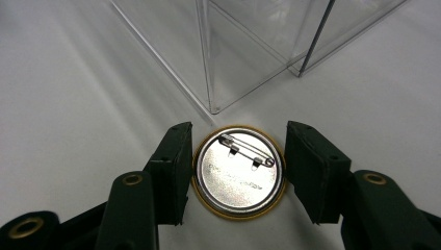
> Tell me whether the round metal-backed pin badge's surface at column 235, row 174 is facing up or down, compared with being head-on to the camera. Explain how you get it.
Normal (right, down, forward): (-0.03, -0.45, -0.89)
Result: up
